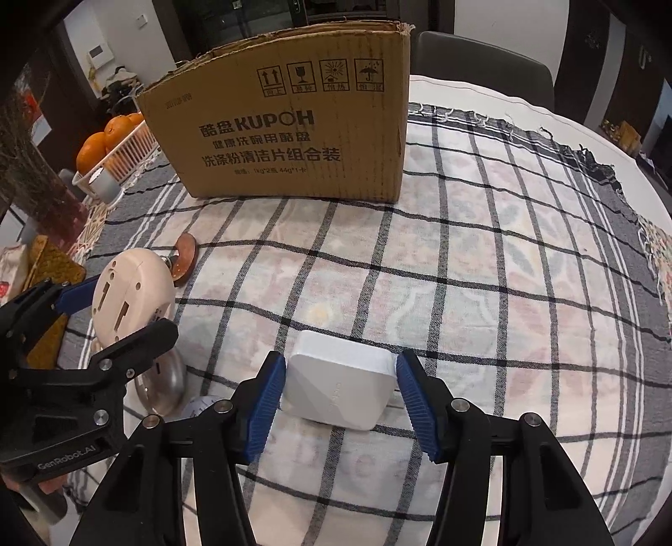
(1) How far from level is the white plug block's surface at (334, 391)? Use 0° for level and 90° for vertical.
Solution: 47°
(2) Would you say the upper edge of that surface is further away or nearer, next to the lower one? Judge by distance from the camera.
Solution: nearer
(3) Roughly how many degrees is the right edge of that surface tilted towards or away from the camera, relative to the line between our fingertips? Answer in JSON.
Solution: {"direction": "towards", "degrees": 3}
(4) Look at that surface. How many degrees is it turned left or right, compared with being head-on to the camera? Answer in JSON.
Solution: {"direction": "left", "degrees": 6}
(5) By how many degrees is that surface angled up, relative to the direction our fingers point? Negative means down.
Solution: -7
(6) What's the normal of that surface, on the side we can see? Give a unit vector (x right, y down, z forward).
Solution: (-0.07, 0.31, -0.95)
